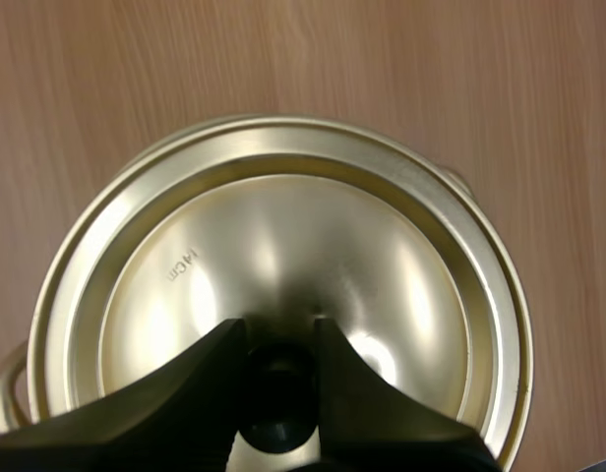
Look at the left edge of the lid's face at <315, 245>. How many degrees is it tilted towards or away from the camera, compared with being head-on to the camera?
Towards by 4 degrees.
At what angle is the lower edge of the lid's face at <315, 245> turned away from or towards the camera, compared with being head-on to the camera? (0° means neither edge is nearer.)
Away by 3 degrees.
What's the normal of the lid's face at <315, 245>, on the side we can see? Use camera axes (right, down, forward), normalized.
(0.04, 0.03, -1.00)
